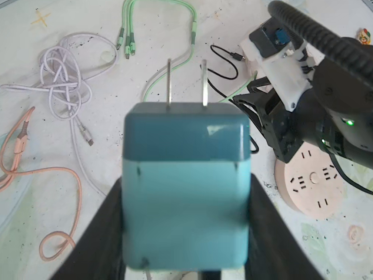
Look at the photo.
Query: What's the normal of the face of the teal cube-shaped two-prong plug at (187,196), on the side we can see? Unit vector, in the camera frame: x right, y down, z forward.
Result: [0.05, 0.33, -0.94]
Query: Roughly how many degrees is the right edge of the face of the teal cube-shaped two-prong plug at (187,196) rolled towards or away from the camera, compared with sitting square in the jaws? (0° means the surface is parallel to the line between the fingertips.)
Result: 2 degrees away
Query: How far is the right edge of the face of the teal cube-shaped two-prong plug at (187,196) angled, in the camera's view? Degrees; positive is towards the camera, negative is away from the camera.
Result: -4
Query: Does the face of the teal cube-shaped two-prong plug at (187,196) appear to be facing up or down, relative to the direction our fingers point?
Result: up
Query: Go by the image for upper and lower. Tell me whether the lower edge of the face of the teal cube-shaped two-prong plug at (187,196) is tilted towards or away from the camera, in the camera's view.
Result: away
